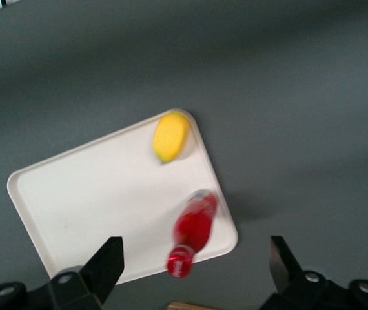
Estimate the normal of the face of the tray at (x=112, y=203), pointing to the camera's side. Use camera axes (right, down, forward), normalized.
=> (-0.19, 0.17, -0.97)
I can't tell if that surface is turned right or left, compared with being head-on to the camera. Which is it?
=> Left.
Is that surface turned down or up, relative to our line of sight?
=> Down.
